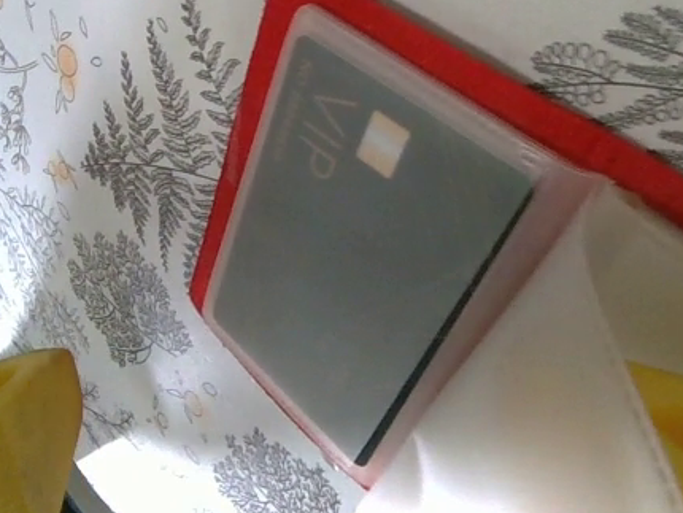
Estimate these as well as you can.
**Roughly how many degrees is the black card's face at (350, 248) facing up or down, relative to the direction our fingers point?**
8 deg up

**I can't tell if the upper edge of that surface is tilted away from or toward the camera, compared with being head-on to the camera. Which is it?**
toward the camera

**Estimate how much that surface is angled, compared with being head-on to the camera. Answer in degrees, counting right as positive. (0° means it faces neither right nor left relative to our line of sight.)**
-41

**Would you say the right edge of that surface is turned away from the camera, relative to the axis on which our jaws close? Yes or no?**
no

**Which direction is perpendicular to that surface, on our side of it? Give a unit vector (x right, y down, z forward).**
[-0.62, 0.36, -0.70]

